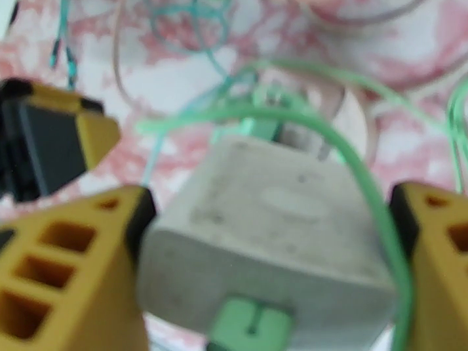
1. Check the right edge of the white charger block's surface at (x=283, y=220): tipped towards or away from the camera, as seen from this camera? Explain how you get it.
Normal (right, down, forward): (0.23, -0.80, -0.55)
Result: away
